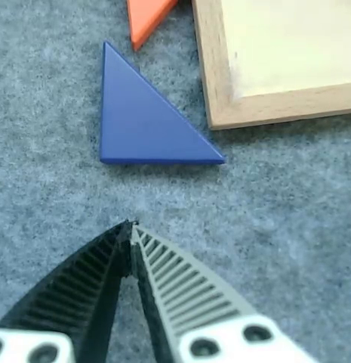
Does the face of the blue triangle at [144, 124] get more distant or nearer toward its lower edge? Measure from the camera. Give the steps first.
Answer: Normal (right, down, forward): (0.03, -0.08, -1.00)
Result: Nearer
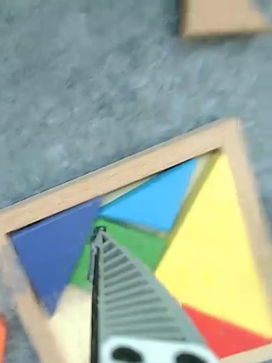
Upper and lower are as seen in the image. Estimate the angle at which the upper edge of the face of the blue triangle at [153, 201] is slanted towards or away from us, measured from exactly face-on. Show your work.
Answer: Normal (right, down, forward): (0.25, 0.18, -0.95)
Result: Towards us by 14°
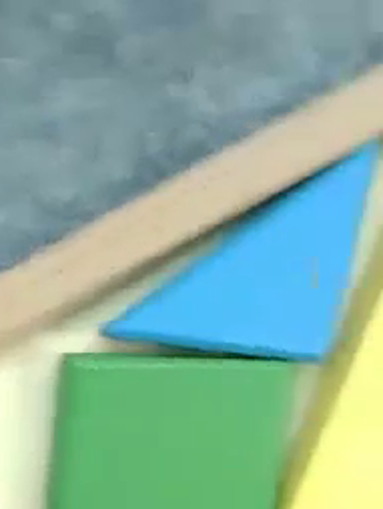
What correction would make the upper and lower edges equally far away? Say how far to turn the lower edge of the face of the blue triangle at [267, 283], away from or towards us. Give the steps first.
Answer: Normal (right, down, forward): (0.30, -0.11, -0.95)
Result: Turn it away from us by 5°
